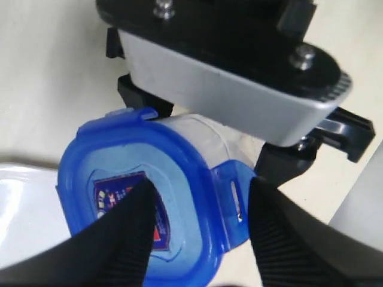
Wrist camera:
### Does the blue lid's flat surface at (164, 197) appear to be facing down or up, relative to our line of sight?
Down

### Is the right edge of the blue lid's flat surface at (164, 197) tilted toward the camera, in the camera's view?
Yes

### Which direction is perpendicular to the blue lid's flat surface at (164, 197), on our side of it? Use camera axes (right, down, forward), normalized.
x=-0.40, y=0.20, z=-0.89

